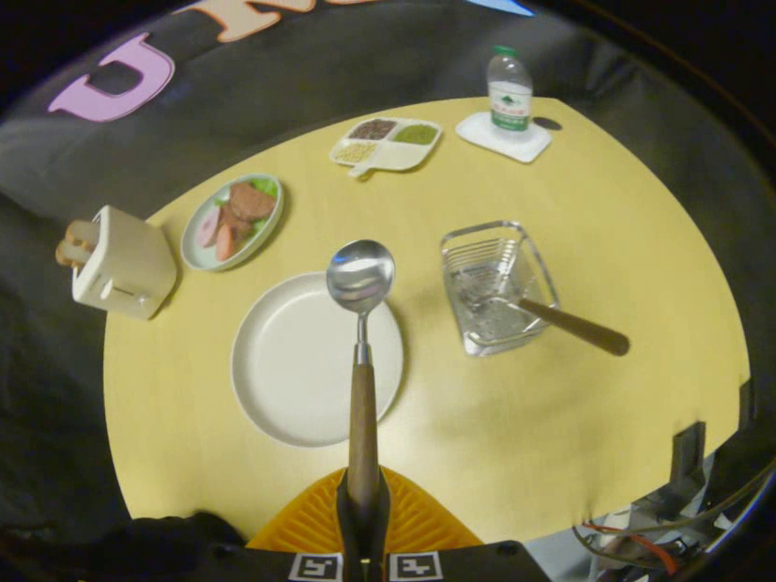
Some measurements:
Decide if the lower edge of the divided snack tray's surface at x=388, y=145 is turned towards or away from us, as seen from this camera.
Towards us.
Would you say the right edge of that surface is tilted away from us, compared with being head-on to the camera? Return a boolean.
False
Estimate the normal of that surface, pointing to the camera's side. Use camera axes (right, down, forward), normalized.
x=-0.20, y=-0.39, z=-0.90
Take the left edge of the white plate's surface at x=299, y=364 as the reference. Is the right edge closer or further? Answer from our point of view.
Closer.
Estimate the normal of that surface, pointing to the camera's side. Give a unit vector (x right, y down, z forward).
x=-0.18, y=-0.38, z=-0.91
